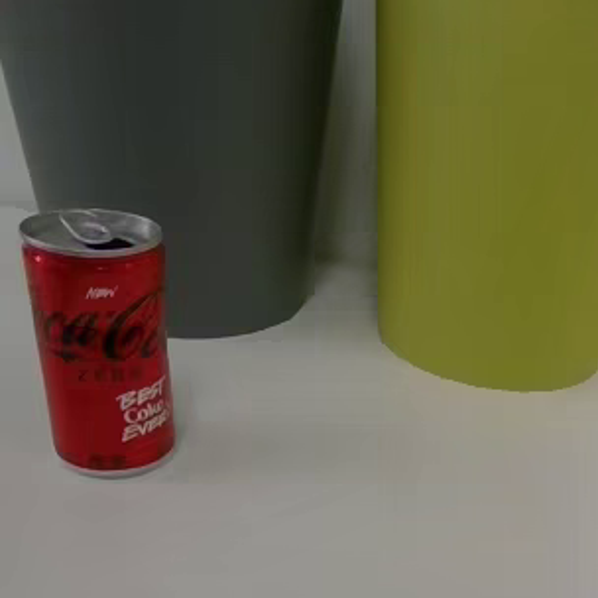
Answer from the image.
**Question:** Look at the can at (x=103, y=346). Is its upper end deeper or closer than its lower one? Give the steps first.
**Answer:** Ends: upper (x=92, y=209); lower (x=114, y=475)
Axis, lower to upper (right, down, forward): x=0.08, y=-0.93, z=-0.35
Result: closer

